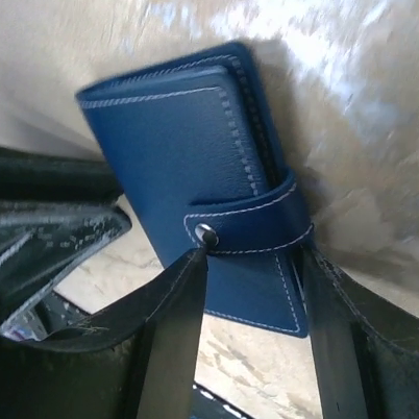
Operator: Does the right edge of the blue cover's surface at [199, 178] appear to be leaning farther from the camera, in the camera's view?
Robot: no
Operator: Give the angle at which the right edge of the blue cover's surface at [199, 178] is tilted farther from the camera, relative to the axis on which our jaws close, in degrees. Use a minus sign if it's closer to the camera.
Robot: -29
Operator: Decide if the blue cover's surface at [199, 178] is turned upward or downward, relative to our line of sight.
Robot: downward
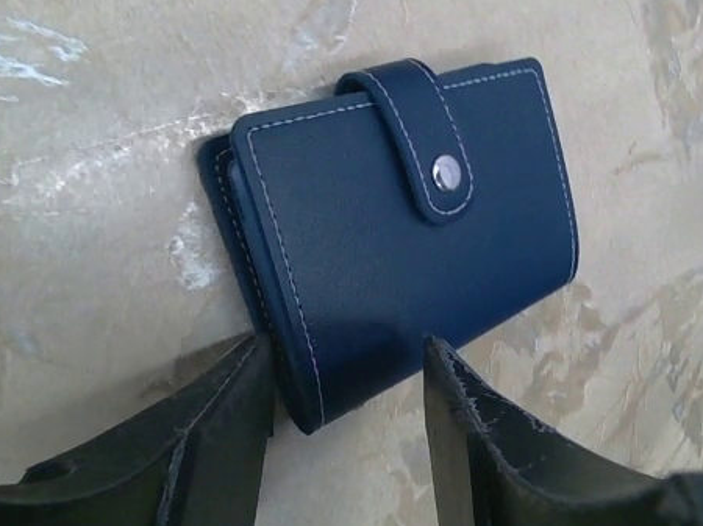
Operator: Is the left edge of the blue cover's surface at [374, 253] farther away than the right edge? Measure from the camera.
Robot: no
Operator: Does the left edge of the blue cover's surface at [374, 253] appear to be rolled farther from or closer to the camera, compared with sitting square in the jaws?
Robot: closer to the camera
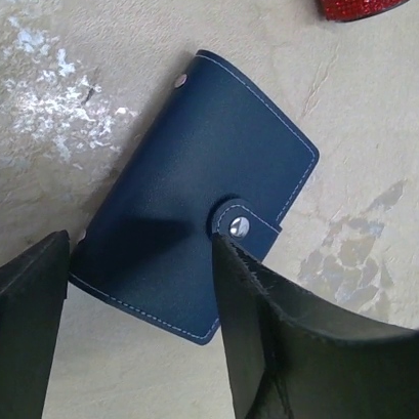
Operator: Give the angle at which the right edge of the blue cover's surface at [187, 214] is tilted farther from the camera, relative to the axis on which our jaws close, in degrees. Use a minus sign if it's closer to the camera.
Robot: 22
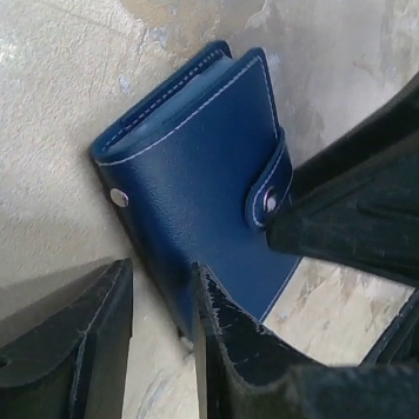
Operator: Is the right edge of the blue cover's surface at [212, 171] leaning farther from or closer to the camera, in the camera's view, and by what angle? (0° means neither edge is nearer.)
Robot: 49° farther from the camera
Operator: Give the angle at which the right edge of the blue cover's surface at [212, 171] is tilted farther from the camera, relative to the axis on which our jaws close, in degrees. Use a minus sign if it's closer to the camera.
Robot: 45
